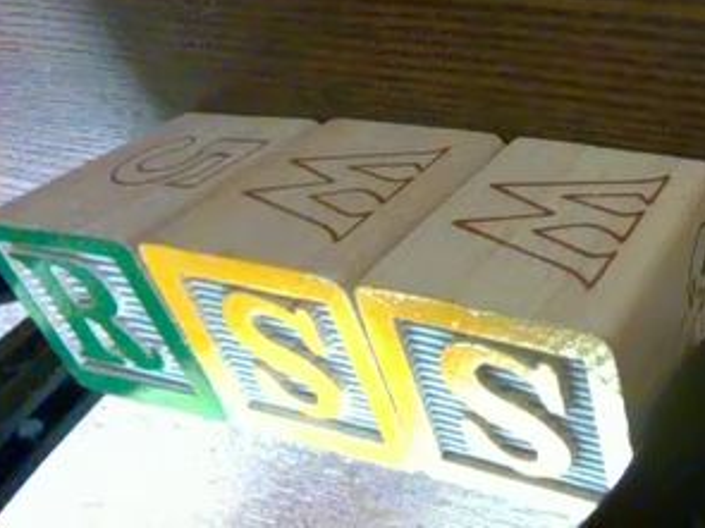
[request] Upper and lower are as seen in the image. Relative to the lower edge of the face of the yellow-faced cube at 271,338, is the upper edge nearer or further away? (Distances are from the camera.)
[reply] nearer
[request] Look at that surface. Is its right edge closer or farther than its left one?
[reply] closer
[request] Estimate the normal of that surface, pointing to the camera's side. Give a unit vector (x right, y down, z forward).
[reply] x=-0.63, y=0.57, z=-0.54
